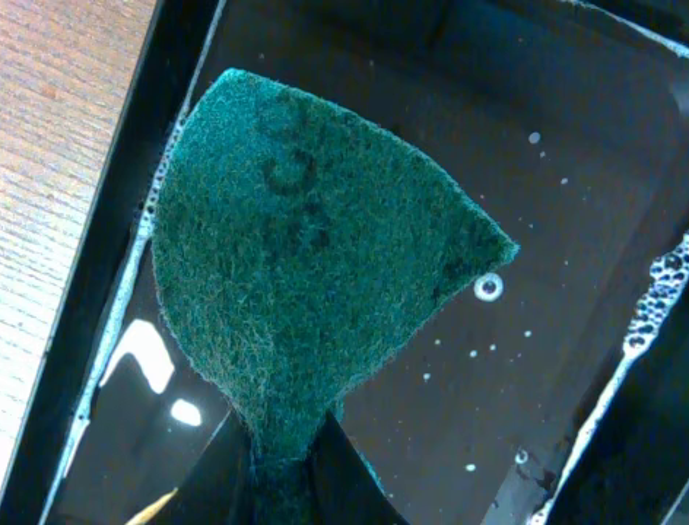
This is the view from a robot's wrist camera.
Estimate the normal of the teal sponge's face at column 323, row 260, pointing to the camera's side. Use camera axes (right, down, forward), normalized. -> x=0.22, y=-0.16, z=-0.96
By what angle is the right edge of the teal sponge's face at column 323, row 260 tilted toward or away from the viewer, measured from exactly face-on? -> Away from the viewer by 10 deg
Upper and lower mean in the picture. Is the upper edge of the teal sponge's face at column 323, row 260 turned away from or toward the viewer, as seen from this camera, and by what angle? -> Away from the viewer by 9 deg
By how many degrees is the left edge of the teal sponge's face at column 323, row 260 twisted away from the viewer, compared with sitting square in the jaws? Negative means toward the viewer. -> -5
